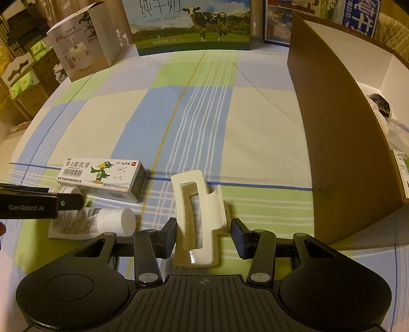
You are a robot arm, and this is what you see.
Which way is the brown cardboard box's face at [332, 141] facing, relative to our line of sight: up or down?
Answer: Up
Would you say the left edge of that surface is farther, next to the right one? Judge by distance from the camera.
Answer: Yes
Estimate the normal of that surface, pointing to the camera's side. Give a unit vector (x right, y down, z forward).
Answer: (-0.97, -0.08, 0.22)
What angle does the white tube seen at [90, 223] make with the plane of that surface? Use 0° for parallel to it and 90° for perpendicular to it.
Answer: 72 deg
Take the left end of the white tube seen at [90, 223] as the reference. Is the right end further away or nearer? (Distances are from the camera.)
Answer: Nearer
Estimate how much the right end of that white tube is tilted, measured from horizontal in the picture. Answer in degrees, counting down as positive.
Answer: -6
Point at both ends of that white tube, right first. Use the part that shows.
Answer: [135, 217] and [46, 228]
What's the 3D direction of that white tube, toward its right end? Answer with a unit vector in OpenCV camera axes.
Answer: (0.95, -0.23, -0.21)
